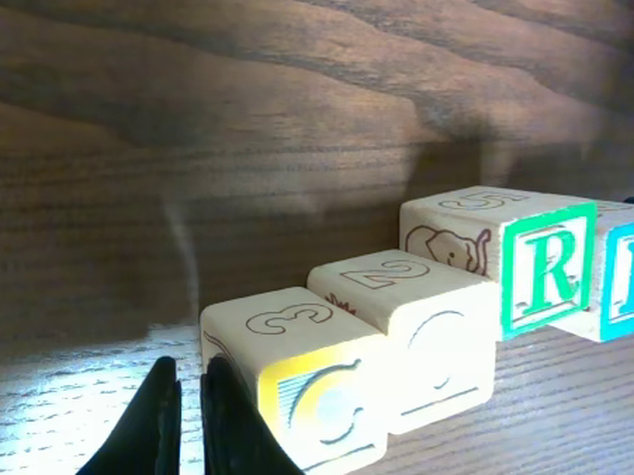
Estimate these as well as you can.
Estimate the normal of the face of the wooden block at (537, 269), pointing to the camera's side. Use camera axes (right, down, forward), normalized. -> (0.56, 0.19, -0.81)
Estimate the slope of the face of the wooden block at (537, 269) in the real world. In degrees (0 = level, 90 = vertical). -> 1°
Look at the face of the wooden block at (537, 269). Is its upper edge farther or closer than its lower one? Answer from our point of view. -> closer
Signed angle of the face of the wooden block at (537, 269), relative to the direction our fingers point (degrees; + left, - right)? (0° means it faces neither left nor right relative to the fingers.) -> -19
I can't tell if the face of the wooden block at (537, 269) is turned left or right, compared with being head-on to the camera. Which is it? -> right
